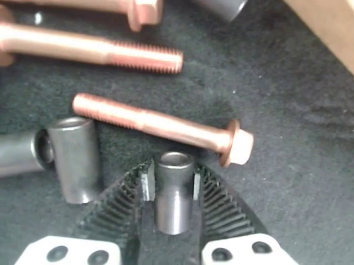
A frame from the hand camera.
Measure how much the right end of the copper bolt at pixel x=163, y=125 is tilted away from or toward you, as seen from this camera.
Toward by 4°

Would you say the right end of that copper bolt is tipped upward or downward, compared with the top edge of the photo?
Down

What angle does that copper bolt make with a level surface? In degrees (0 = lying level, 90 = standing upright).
3°

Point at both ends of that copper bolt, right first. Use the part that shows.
x=252, y=149 and x=72, y=101

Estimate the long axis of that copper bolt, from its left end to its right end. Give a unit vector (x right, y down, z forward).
x=0.97, y=0.26, z=0.00

